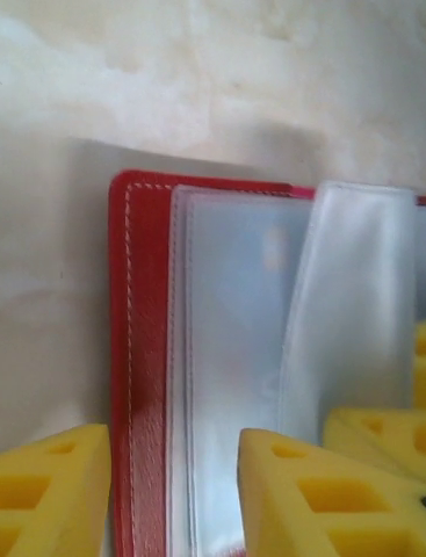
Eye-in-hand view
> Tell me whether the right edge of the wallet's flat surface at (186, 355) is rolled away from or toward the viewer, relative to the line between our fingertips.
Away
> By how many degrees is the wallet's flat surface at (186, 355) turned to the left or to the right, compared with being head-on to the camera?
Right by 30 degrees
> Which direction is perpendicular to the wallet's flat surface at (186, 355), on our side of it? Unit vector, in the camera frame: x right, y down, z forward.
(0.54, 0.06, -0.84)
